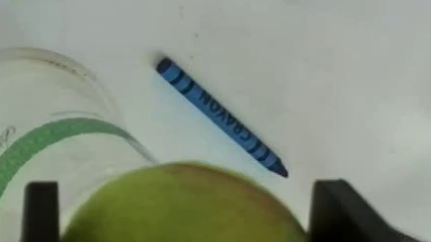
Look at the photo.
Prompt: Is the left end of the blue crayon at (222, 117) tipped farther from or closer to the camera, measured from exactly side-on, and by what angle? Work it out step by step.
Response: Ends: left (160, 61); right (286, 176)
Axis, right to left (right, down, forward): (-0.63, -0.58, -0.52)
Result: Closer by 32°.

